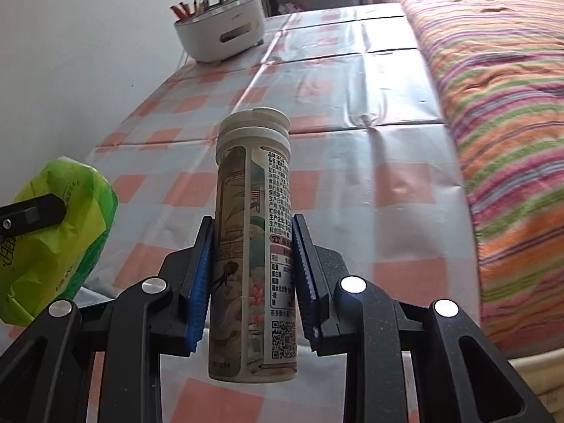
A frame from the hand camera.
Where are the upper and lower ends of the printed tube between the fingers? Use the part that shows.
[254, 107] and [249, 383]
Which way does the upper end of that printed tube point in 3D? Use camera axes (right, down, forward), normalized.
(-0.03, -0.90, 0.43)
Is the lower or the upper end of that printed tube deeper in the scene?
upper
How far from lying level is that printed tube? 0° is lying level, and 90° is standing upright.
17 deg
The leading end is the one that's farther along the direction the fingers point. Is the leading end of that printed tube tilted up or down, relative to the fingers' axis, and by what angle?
39 deg up
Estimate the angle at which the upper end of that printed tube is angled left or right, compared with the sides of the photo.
1 deg right
